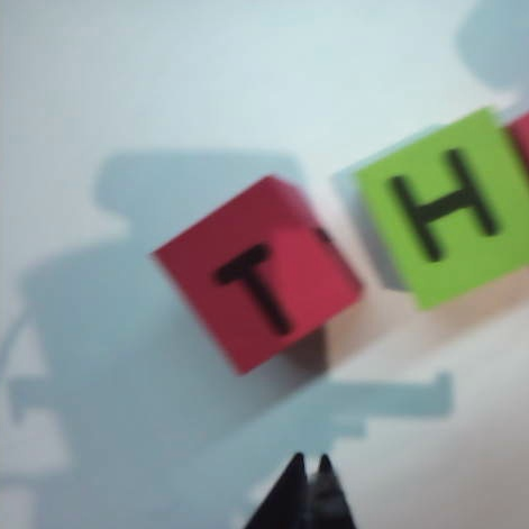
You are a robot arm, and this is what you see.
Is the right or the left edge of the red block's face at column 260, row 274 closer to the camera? the right edge
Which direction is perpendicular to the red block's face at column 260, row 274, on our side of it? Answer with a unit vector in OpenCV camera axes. (-0.23, 0.04, -0.97)
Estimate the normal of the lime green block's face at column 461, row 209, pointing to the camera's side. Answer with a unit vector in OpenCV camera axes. (-0.25, 0.05, -0.97)
